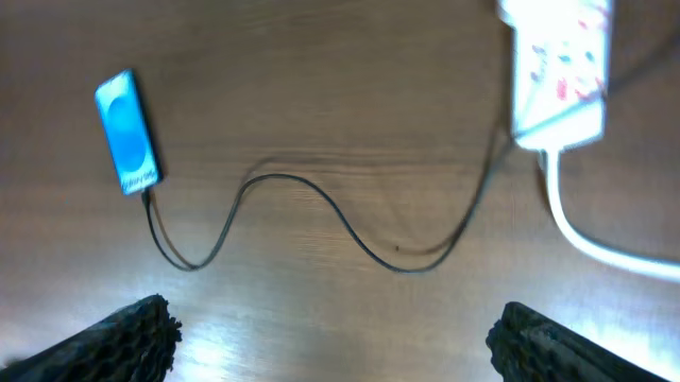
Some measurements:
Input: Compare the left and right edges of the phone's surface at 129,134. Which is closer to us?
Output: Right.
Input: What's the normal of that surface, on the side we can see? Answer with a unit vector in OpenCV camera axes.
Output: x=-0.34, y=0.09, z=-0.93
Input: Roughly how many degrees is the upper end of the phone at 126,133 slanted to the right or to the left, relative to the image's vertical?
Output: Left by 15°.
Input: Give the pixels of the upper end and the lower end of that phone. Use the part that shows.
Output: 110,70 and 142,192
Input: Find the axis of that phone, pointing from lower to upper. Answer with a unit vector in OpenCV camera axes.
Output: x=-0.27, y=-0.96, z=0.01
